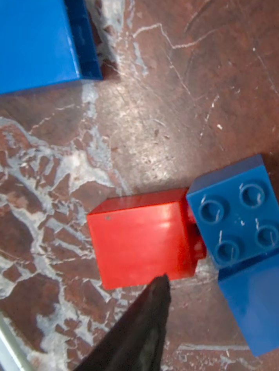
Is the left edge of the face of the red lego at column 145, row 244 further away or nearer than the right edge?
Further away.
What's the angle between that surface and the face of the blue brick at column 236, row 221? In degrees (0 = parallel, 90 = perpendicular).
2 deg.
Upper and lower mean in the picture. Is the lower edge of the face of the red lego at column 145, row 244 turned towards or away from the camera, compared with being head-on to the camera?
Away from the camera.
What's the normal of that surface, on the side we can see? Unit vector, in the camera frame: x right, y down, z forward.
[-0.33, 0.32, -0.89]
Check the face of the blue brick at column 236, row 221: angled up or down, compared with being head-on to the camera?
Down.
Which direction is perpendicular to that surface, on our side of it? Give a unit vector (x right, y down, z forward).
[-0.30, 0.31, -0.90]
